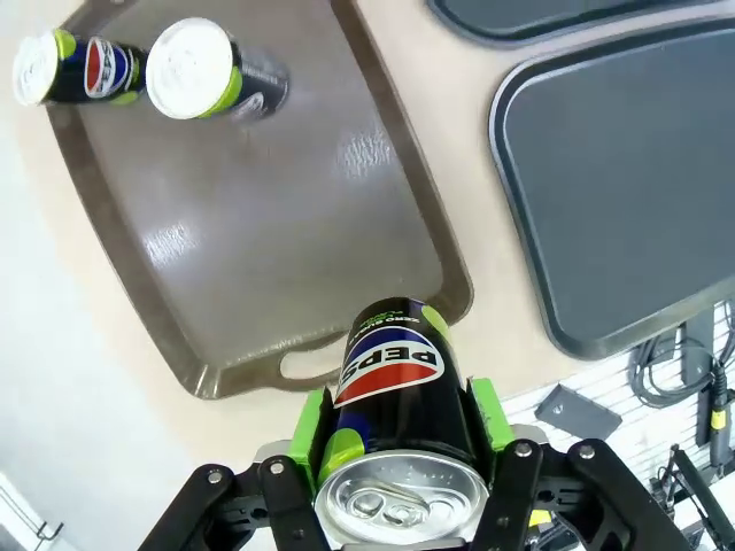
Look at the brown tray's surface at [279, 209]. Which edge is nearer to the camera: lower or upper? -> The upper edge.
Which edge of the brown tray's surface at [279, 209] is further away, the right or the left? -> The left edge.
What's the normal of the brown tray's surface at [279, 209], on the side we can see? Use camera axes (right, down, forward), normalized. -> x=-0.08, y=0.36, z=-0.93
